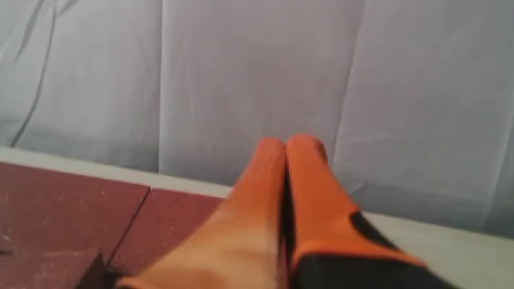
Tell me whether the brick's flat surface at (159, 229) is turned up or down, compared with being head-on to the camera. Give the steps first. Normal (right, down, forward): [0.10, -0.82, -0.56]
Result: up
